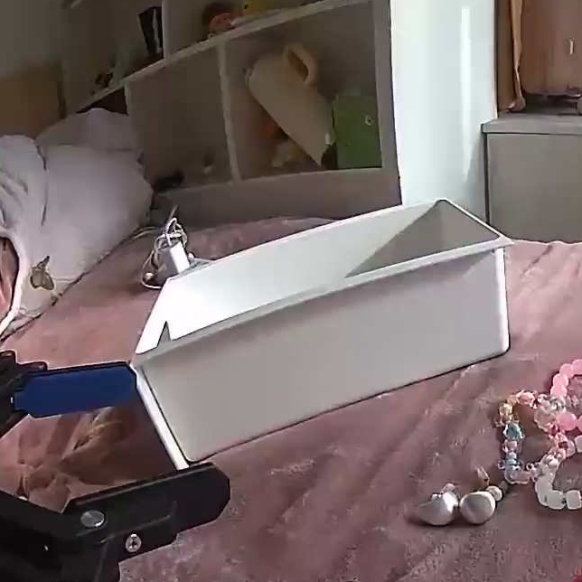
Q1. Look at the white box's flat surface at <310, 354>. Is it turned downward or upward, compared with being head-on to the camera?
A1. Down.

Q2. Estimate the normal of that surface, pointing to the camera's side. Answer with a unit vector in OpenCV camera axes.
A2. (0.07, 0.39, -0.92)

